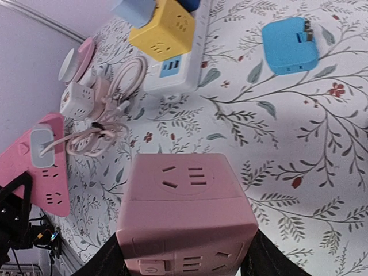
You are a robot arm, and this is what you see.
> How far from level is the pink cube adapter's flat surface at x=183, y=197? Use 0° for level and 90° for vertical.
58 deg
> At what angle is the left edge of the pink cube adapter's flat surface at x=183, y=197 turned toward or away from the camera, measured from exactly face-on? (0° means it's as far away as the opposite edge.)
5 deg toward the camera
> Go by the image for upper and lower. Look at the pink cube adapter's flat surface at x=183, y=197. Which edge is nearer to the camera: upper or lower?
the lower edge
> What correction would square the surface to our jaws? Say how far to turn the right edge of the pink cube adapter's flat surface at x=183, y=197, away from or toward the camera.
turn it 5 deg toward the camera
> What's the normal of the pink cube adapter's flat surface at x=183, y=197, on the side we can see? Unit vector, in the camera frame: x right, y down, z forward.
[0.07, -0.88, -0.47]
